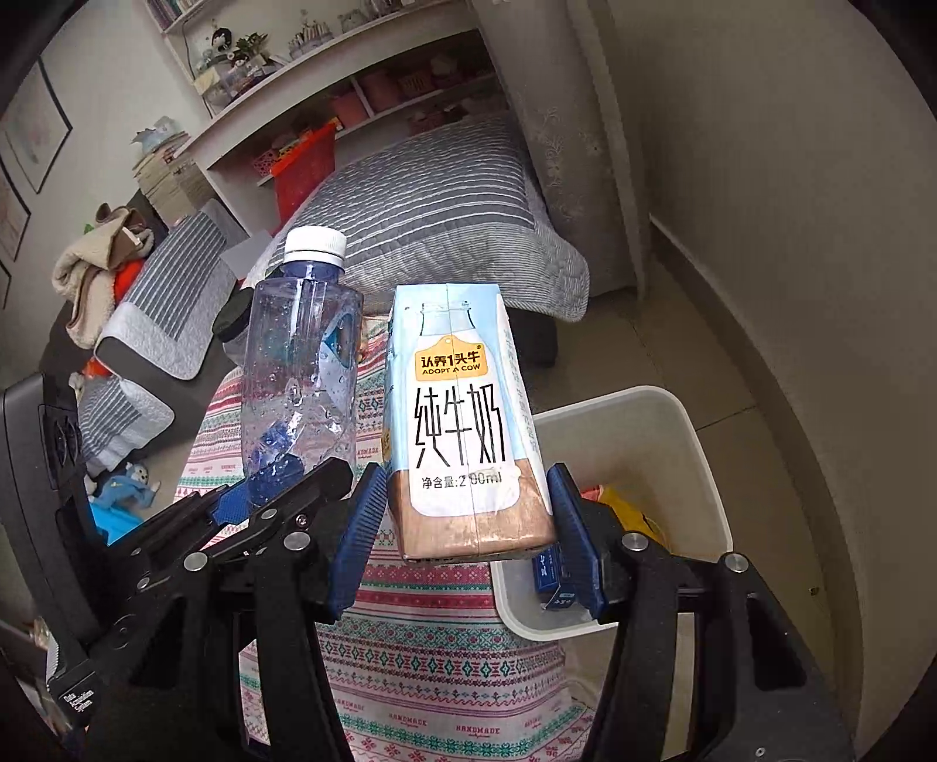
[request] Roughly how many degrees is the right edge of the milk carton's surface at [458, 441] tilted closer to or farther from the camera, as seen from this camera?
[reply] 0 deg
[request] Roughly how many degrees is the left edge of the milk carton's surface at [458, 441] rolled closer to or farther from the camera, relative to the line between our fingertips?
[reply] closer to the camera by 1 deg
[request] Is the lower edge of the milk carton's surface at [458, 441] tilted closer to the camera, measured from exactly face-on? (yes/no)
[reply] yes
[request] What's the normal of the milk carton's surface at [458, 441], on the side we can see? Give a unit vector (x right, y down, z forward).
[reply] [0.02, -0.58, -0.81]
